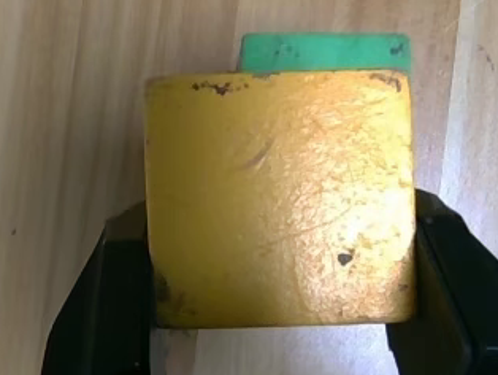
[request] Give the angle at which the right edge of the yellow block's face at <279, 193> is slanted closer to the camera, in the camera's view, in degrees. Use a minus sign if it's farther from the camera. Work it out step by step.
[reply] Normal (right, down, forward): [0.04, -0.01, -1.00]
Result: -5
